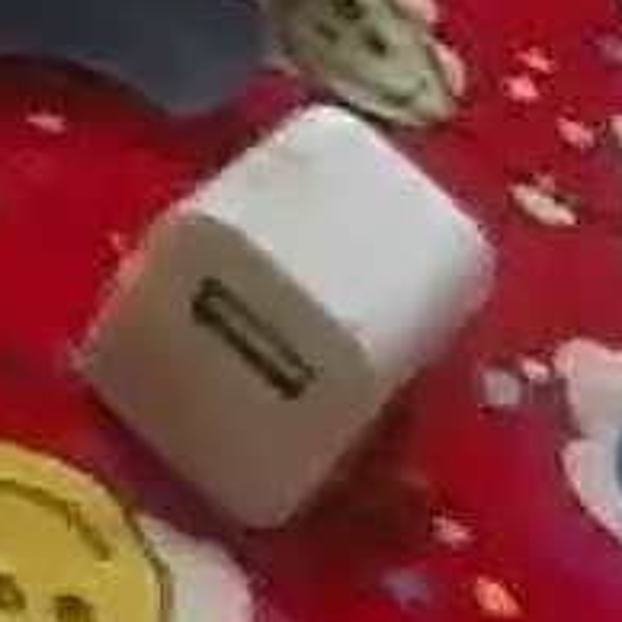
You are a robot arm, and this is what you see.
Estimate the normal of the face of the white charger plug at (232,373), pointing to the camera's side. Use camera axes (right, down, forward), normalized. [-0.42, 0.35, -0.84]
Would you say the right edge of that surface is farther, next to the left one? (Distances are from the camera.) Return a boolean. False
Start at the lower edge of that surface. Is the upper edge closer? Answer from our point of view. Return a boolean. True
